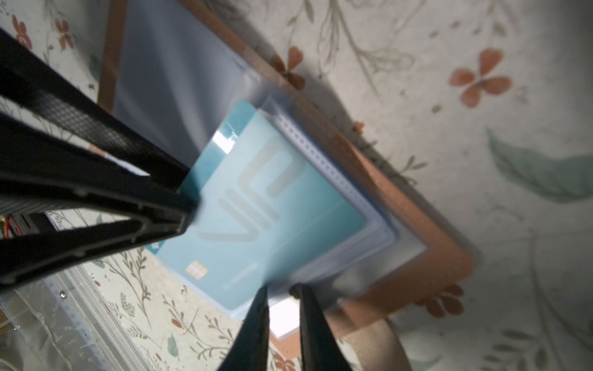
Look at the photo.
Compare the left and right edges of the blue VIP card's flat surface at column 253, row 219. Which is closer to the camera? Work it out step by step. Normal (right, down, forward): x=-0.17, y=0.38, z=-0.91
Result: right
